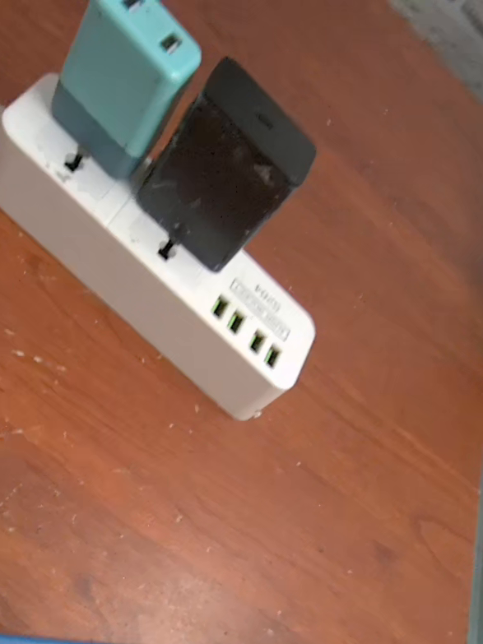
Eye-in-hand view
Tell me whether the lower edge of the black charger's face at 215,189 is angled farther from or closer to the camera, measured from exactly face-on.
farther from the camera
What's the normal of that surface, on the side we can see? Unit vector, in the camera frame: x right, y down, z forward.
[-0.21, 0.53, -0.82]
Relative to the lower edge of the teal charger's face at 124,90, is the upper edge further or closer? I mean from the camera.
closer
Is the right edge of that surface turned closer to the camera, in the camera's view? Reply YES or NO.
YES
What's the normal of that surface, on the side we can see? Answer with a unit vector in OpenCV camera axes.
[-0.25, 0.49, -0.84]
